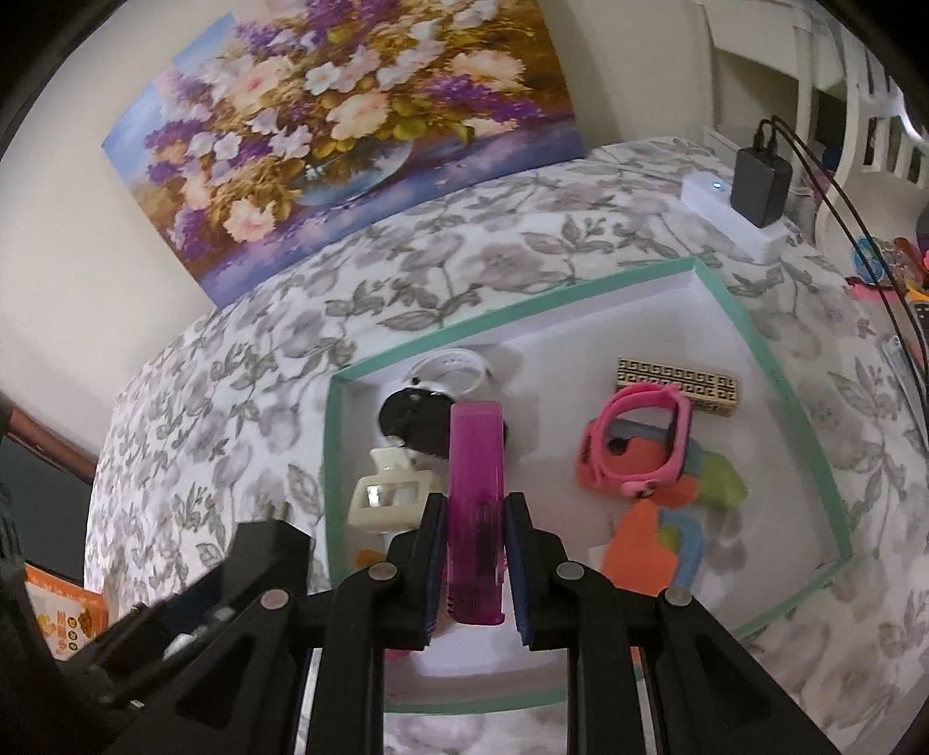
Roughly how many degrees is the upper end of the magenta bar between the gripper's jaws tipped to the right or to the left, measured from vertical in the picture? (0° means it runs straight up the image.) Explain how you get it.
Ends: upper <480, 401>; lower <473, 624>
Result: 2 degrees right

